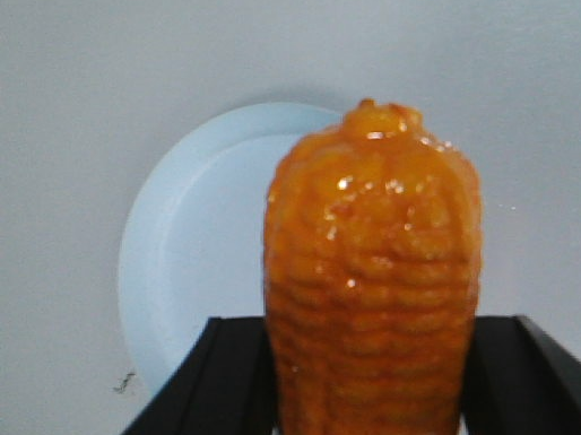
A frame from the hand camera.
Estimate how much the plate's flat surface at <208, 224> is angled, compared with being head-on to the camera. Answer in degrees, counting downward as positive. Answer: -1
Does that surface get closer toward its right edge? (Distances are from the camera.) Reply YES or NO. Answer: YES
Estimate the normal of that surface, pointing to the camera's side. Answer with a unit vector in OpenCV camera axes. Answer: x=-0.41, y=-0.02, z=-0.91
